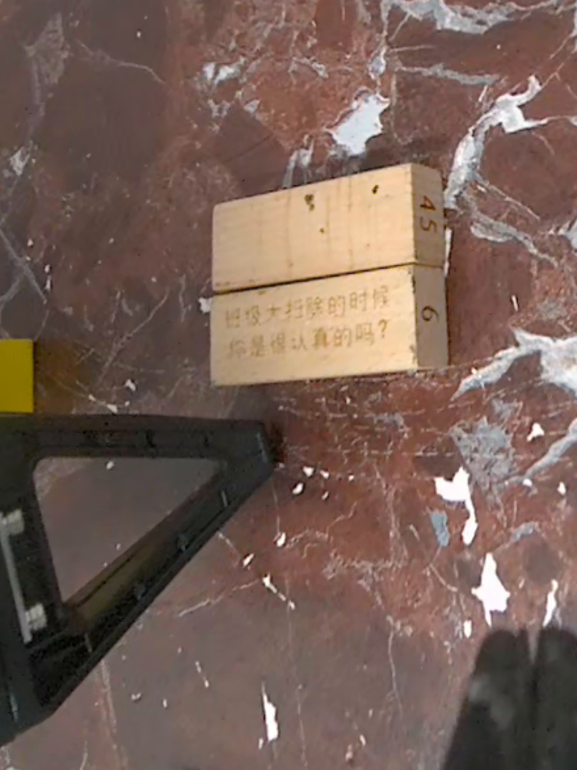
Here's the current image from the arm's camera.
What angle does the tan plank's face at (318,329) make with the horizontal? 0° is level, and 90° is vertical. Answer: 1 deg
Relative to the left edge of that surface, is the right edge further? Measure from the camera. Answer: No
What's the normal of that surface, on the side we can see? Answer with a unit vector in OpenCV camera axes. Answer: (-0.70, 0.01, -0.71)
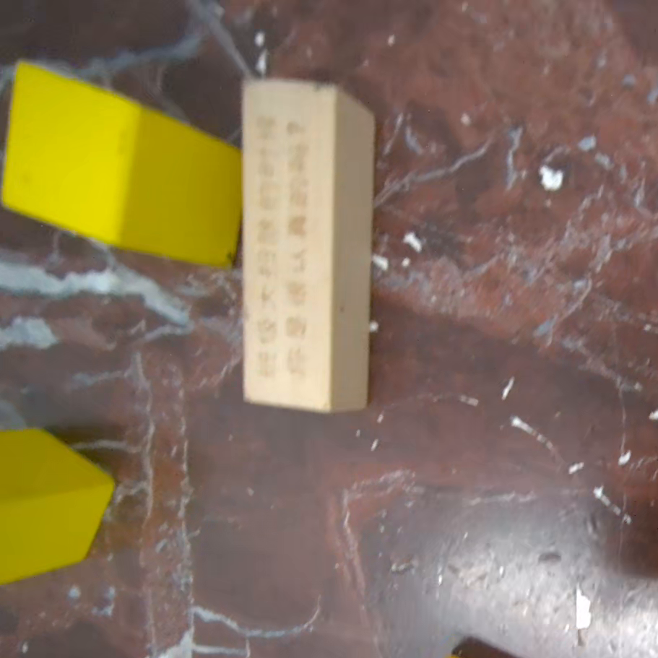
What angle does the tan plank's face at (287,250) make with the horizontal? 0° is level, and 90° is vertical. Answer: 0 deg
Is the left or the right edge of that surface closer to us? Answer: Right
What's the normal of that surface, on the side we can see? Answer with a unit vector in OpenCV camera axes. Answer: (-0.63, -0.05, -0.77)
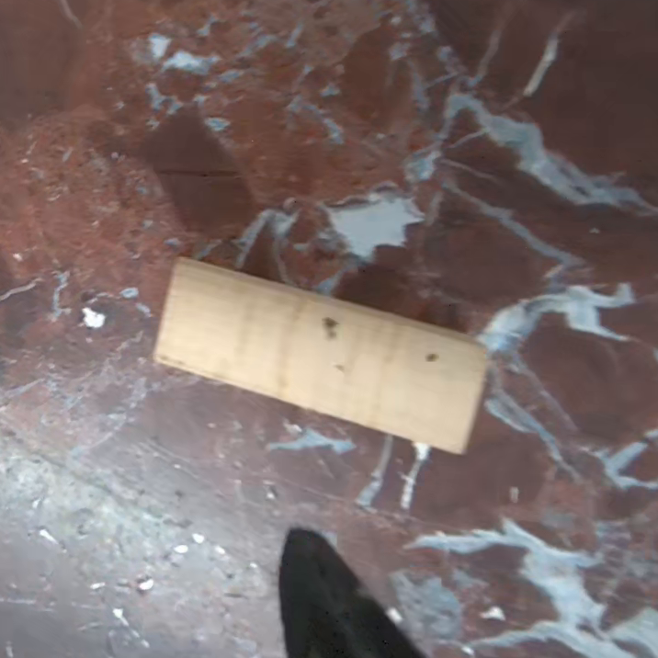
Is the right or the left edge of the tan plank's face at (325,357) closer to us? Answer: Left
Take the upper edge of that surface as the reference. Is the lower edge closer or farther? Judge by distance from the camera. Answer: Farther
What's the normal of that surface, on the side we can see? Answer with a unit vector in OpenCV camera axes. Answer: (0.15, 0.23, -0.96)
